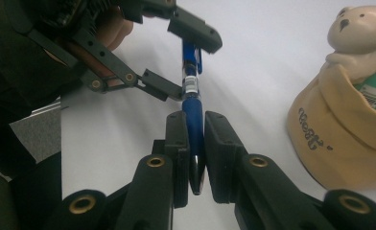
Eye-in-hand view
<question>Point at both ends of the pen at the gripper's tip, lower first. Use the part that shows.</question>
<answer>x=200, y=194 and x=187, y=40</answer>
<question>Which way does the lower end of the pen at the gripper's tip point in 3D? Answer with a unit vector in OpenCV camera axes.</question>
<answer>x=0.04, y=0.77, z=-0.64</answer>
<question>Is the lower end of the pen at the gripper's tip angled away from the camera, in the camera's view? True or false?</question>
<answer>False</answer>
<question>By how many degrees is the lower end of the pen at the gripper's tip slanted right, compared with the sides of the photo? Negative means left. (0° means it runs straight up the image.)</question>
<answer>5</answer>
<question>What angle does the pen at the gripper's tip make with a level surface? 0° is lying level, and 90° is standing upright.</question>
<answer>2°</answer>
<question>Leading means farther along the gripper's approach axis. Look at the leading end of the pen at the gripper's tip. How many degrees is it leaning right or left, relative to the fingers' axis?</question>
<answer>0°</answer>
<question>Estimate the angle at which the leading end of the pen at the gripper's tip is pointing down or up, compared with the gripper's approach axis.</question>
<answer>32° up</answer>
